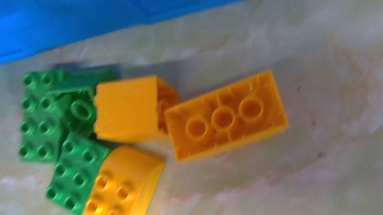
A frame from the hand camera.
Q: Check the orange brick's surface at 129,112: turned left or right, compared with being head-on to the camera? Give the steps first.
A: Normal (right, down, forward): [-0.33, -0.24, -0.91]
Result: left
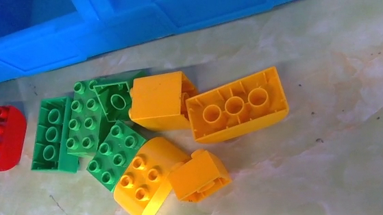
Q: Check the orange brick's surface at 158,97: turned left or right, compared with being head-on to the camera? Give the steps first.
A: Normal (right, down, forward): [-0.37, -0.35, -0.86]
Result: left
